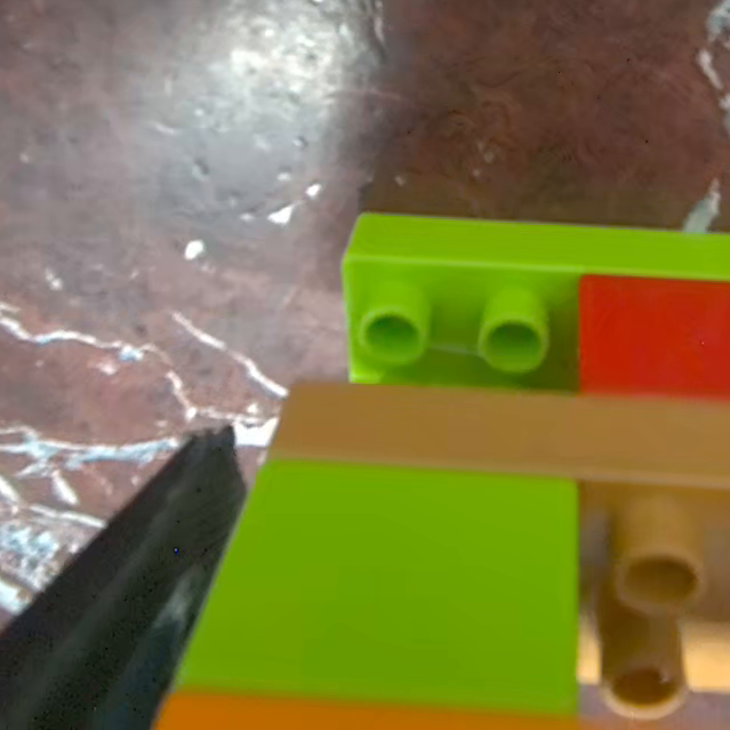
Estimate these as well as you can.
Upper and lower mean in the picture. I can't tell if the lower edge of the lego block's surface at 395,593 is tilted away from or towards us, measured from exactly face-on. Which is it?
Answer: towards
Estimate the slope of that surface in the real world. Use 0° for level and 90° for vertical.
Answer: 89 degrees
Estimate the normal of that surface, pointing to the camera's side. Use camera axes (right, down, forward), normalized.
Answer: (-0.08, -0.72, -0.69)
